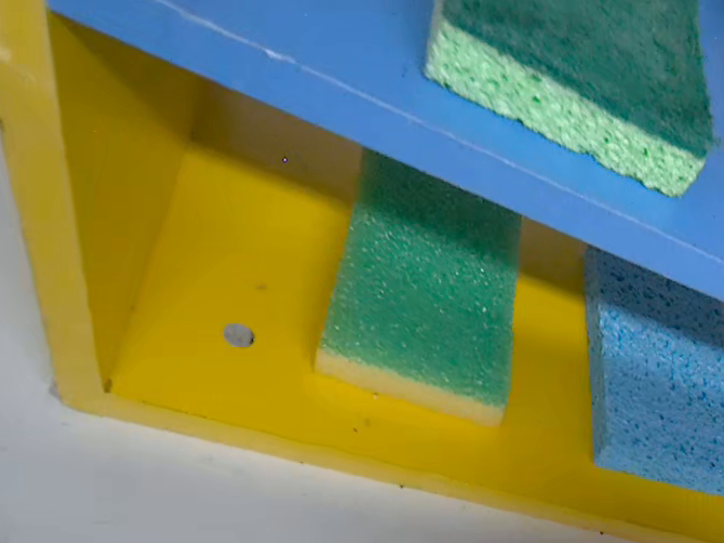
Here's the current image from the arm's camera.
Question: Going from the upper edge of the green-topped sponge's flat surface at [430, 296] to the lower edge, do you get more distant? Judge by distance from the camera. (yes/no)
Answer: no

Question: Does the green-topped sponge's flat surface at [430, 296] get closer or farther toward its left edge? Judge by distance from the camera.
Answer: closer

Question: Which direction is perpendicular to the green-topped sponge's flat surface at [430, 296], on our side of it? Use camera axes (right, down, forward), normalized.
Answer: (0.20, -0.67, -0.72)

